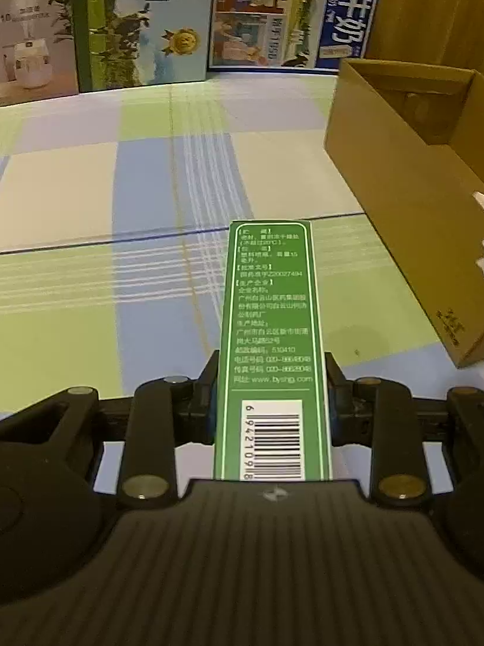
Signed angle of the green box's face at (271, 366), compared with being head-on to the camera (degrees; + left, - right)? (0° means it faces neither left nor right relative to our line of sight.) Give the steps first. Normal (right, down, forward): [-0.06, -0.55, -0.83]
Result: 1
